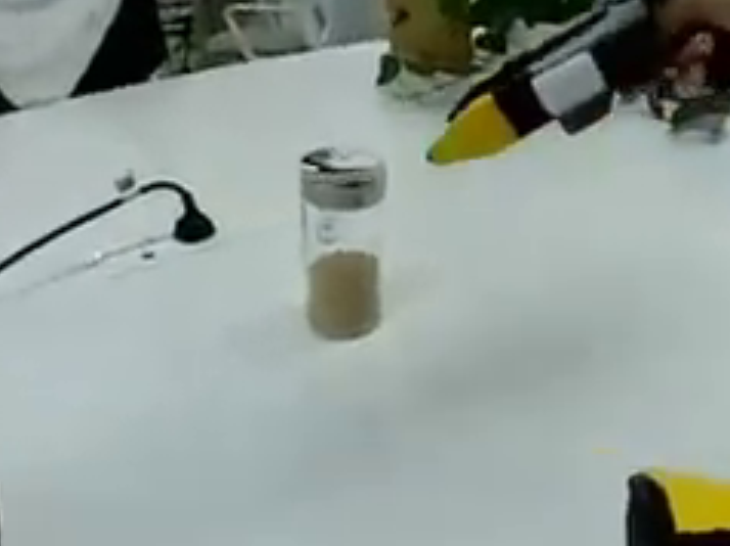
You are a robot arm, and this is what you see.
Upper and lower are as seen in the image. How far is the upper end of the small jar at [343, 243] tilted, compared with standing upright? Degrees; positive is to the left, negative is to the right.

1

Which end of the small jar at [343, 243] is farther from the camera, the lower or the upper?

lower

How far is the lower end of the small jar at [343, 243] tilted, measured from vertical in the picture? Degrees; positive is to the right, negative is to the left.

2

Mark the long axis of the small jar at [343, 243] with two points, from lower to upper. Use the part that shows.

[345, 339] and [340, 147]

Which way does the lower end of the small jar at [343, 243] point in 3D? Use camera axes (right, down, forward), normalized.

(0.01, 0.86, 0.51)

